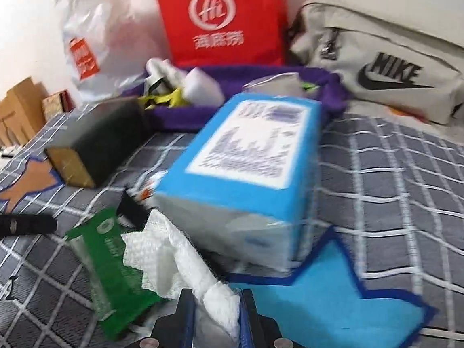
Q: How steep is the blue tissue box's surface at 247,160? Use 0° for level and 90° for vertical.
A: 2 deg
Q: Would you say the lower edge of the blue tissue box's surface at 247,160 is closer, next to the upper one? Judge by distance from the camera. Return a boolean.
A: true
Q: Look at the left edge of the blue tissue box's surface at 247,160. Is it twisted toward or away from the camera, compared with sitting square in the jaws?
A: away from the camera
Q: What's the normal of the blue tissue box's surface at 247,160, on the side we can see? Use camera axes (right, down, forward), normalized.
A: (-0.11, -0.75, -0.65)
